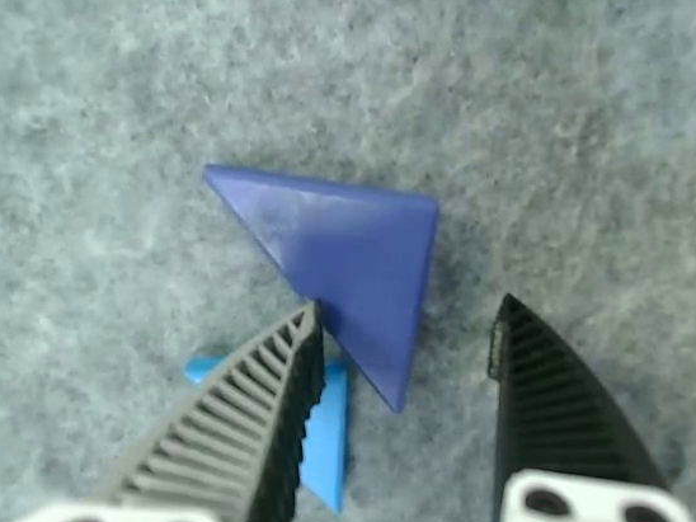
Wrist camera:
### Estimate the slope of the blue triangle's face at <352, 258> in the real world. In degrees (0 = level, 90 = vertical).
5°.

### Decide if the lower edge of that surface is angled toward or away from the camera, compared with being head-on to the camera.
Away from the camera.

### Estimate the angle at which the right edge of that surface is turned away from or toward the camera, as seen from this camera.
6° toward the camera.

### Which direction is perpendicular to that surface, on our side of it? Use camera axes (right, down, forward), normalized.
(-0.12, 0.22, -0.97)

